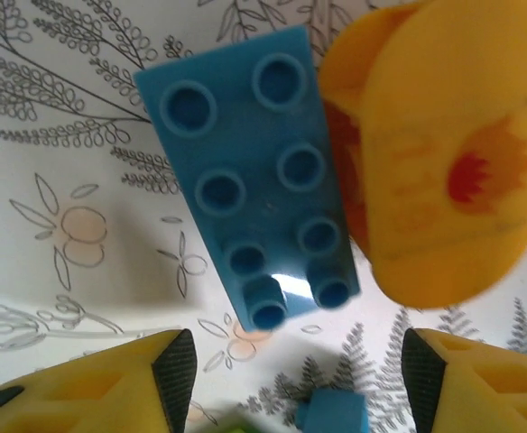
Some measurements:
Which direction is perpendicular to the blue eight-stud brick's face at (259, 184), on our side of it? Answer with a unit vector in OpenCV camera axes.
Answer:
x=0.08, y=0.43, z=-0.90
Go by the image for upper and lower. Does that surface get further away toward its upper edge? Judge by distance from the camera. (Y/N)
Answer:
N
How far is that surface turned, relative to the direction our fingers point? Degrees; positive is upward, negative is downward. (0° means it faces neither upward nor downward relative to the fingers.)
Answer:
0
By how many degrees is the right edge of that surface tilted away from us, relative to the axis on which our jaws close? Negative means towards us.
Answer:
9
